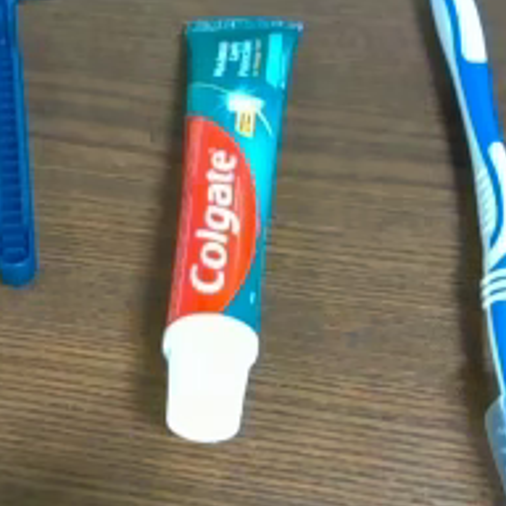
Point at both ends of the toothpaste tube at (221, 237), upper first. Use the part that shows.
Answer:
(247, 18) and (196, 441)
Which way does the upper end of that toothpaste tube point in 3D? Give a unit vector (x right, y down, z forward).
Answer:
[0.06, -0.75, 0.65]
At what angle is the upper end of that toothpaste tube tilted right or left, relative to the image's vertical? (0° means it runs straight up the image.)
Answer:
Right by 7 degrees
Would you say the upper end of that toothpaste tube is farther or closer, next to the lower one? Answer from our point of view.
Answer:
Farther
